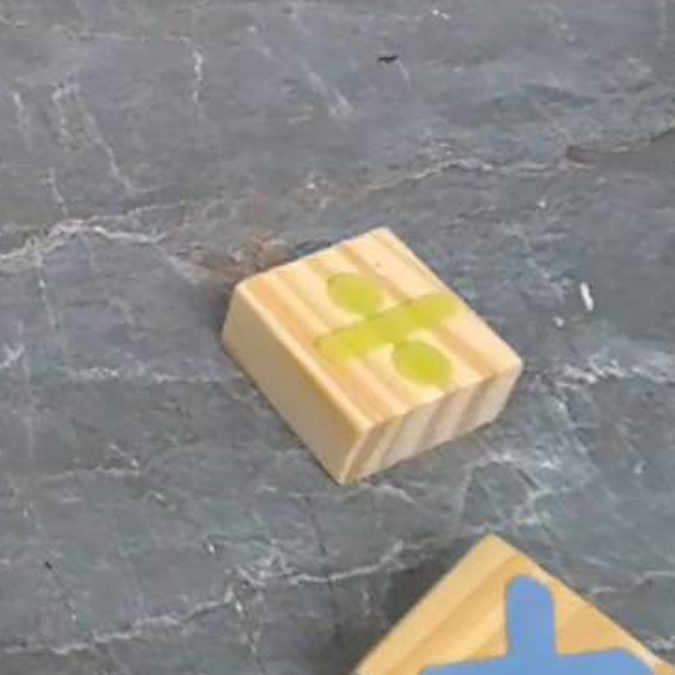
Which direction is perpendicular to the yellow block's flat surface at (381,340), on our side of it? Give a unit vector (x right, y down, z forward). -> x=0.23, y=-0.65, z=-0.73
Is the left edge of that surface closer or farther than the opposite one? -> Closer.
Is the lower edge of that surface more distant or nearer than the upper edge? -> Nearer.
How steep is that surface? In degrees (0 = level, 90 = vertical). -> 1°.
